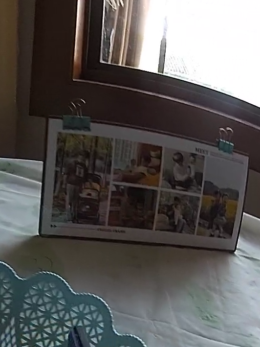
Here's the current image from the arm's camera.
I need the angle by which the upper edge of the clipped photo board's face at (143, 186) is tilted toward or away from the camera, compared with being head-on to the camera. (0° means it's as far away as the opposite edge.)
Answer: 6 deg toward
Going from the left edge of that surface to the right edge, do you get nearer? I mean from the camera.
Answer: no
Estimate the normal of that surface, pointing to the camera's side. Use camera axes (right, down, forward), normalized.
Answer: [0.32, 0.05, -0.95]
